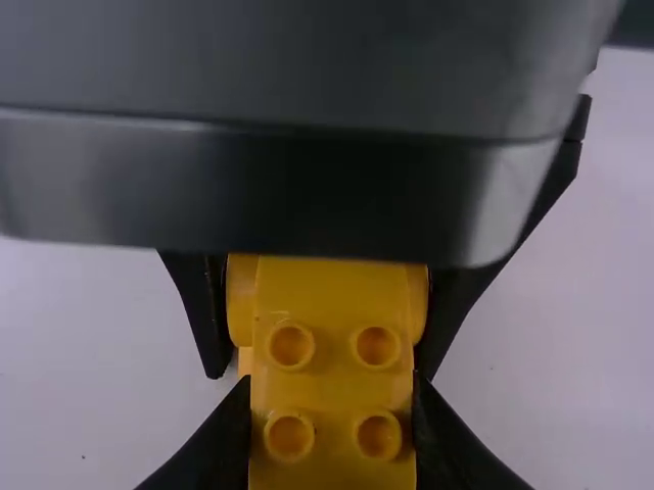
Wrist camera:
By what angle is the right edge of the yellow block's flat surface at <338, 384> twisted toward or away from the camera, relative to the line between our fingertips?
3 degrees away.
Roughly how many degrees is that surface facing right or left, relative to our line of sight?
4 degrees right.
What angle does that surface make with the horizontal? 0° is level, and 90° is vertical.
2 degrees.
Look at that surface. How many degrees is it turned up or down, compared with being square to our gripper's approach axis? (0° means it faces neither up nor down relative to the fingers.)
40 degrees up.
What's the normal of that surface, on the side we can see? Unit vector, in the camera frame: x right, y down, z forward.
(0.04, -0.25, -0.97)
